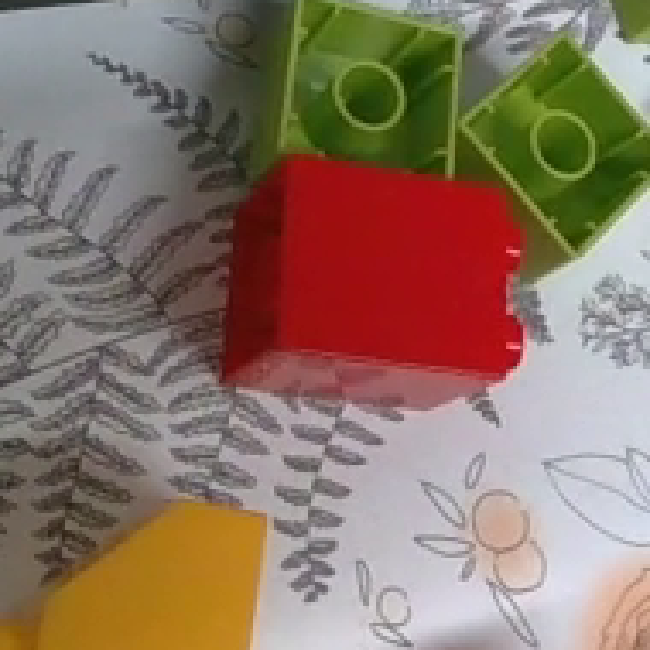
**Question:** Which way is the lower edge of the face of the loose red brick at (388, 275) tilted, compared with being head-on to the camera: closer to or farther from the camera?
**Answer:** closer

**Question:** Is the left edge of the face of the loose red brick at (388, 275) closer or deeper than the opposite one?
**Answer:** closer

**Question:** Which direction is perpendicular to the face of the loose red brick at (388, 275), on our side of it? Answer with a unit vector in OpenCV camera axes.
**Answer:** (0.33, -0.19, -0.92)

